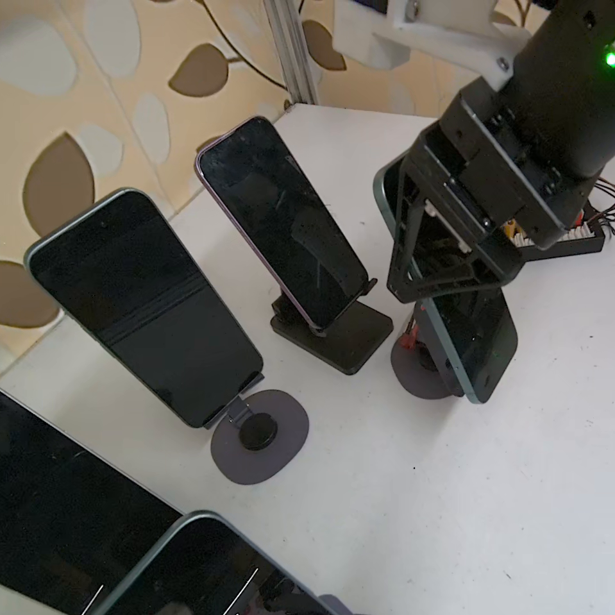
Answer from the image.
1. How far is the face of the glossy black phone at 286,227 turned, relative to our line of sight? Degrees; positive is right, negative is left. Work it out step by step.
Normal (right, down, forward): x=0.41, y=-0.08, z=-0.91
Result: 23
